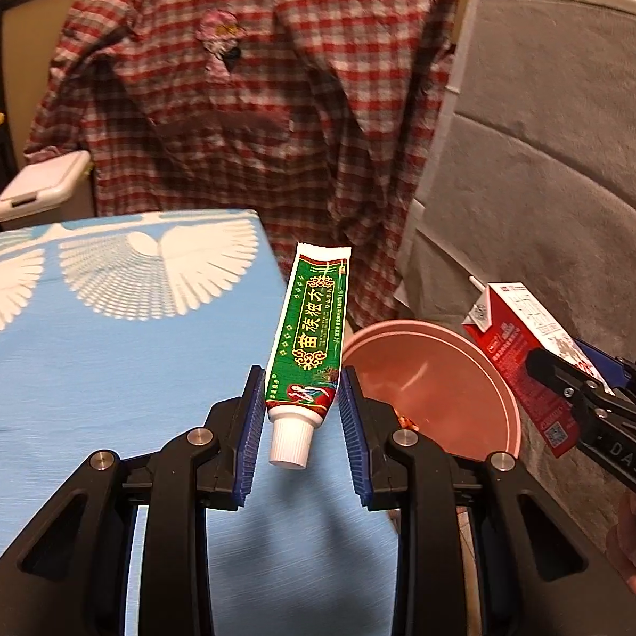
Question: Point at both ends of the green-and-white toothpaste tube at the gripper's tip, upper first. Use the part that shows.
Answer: (327, 243) and (286, 467)

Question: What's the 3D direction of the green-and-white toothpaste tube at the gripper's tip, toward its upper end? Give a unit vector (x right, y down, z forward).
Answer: (0.13, -0.78, 0.62)

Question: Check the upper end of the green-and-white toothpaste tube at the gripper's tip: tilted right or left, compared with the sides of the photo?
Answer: right

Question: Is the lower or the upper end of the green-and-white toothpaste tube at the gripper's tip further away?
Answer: the upper end

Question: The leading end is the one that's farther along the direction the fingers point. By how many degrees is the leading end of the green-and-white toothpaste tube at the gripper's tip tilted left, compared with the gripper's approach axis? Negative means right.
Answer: -11

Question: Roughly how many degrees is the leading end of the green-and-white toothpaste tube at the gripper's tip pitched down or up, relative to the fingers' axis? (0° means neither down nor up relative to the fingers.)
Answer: 32° up

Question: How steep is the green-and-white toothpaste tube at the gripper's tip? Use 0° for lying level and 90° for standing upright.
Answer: 6°

